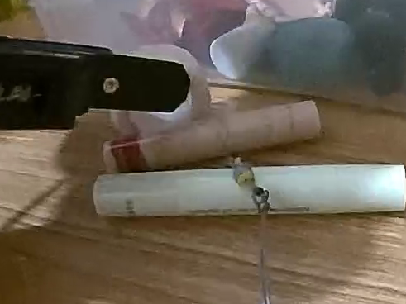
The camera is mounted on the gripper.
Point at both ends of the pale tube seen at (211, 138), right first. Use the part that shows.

(319, 116) and (104, 164)

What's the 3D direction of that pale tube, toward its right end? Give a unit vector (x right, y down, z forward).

(0.98, -0.22, -0.04)

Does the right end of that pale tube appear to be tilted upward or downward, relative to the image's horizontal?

Up.

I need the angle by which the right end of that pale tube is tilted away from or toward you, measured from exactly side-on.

1° toward.

